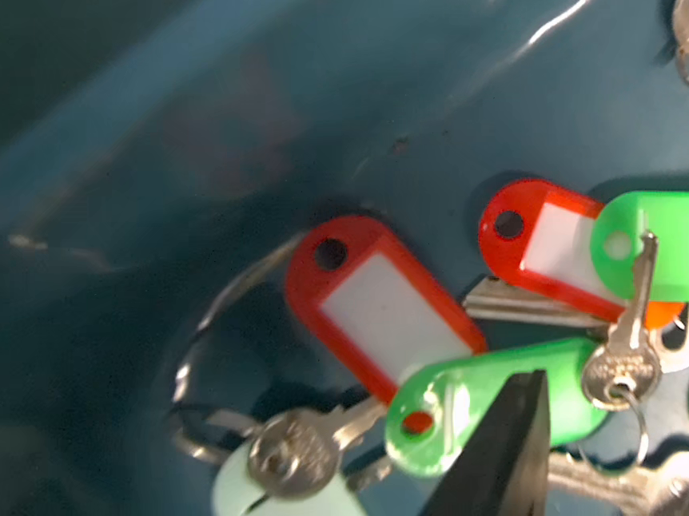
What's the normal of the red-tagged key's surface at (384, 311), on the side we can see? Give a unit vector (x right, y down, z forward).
x=-0.31, y=0.35, z=-0.89

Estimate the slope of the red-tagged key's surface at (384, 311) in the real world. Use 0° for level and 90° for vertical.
4°

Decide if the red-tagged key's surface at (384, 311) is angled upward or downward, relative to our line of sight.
Downward

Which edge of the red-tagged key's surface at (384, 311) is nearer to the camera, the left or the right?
The right edge

